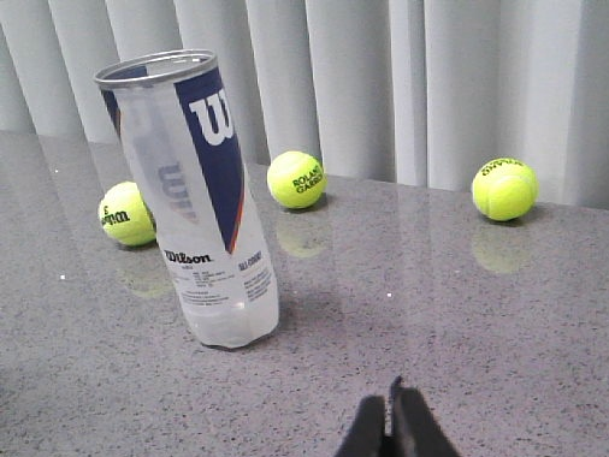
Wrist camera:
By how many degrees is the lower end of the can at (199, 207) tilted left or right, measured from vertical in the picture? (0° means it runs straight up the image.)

18° right.

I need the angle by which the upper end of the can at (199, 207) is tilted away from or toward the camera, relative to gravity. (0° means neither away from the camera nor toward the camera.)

7° toward.

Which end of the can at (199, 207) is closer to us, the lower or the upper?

Upper.

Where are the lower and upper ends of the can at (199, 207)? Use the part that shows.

(243, 345) and (150, 54)

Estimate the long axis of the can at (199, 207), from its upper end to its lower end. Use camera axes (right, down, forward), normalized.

[0.16, 0.84, 0.52]

